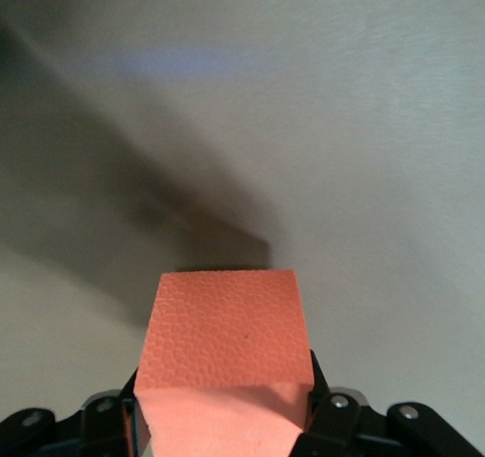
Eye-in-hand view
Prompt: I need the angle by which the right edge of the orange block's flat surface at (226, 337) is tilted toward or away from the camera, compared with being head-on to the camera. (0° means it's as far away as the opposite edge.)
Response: 2° toward

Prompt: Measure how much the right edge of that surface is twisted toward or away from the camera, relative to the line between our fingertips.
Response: 2° away

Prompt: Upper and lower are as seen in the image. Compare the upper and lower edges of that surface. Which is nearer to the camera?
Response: lower

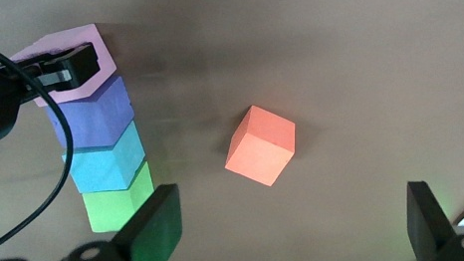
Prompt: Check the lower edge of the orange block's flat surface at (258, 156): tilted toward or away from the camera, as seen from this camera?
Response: away

